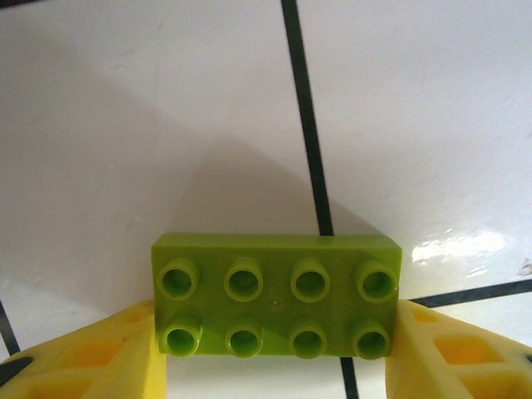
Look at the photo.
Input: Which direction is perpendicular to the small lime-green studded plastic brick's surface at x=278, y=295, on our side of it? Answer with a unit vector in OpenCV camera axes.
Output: (-0.01, 0.14, -0.99)
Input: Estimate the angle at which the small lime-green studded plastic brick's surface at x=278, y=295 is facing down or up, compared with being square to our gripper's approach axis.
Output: up by 18°
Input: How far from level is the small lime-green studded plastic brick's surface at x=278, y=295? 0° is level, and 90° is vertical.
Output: 4°
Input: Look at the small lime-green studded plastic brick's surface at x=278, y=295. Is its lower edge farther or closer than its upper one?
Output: farther
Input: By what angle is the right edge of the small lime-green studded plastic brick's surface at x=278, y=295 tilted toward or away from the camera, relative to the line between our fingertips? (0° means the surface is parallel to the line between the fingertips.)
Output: 0°
